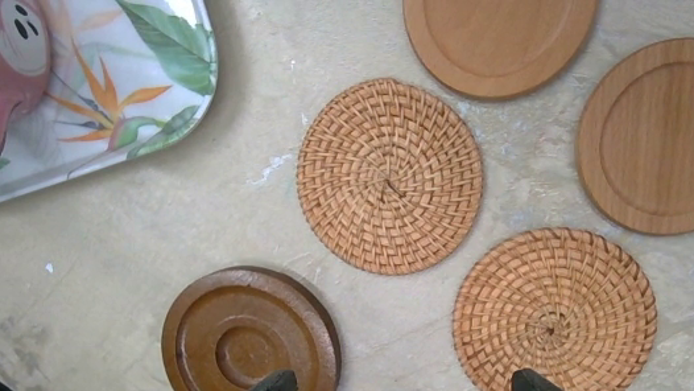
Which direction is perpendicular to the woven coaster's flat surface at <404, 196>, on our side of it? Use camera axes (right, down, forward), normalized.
[-0.24, 0.04, -0.97]

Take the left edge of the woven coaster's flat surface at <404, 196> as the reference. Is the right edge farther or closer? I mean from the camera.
closer

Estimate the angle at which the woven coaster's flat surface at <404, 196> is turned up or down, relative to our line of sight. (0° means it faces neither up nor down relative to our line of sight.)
2° down

